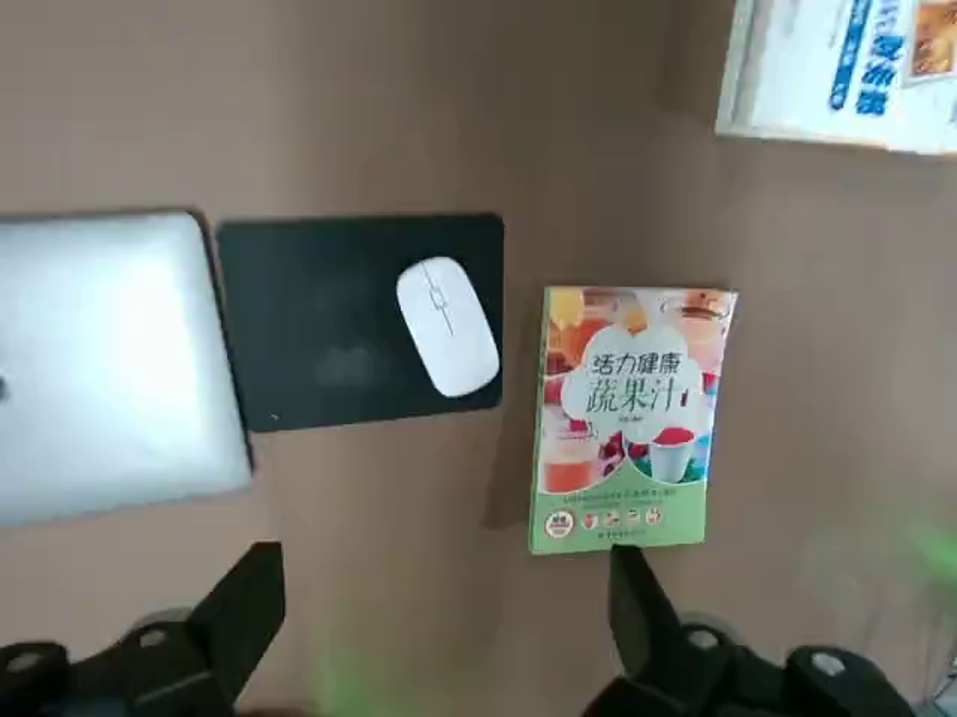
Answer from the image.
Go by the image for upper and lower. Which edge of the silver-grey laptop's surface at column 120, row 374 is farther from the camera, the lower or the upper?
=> lower
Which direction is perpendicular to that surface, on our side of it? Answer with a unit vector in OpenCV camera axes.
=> [0.26, 0.32, -0.91]
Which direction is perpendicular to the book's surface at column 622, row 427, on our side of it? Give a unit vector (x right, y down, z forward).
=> [0.23, 0.22, -0.95]
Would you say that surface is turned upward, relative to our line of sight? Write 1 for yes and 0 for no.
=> 0
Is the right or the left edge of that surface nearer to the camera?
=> left
